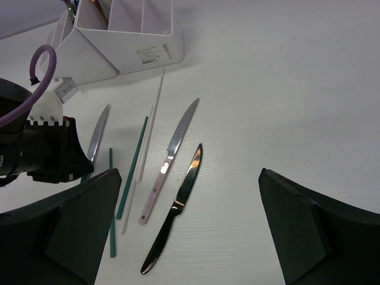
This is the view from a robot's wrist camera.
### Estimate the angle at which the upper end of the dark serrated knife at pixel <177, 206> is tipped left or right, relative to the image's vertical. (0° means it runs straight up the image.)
25° right.

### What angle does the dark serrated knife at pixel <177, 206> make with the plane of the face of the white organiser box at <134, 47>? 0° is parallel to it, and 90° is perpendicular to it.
63°.

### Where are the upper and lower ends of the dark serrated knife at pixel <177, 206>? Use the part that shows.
<205, 145> and <144, 275>

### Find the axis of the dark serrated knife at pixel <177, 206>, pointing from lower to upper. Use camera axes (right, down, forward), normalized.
(0.42, -0.88, 0.20)

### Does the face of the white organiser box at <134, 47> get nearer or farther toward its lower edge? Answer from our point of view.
Farther.

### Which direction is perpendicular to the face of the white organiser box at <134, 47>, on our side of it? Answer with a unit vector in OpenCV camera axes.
(0.02, 0.94, -0.33)

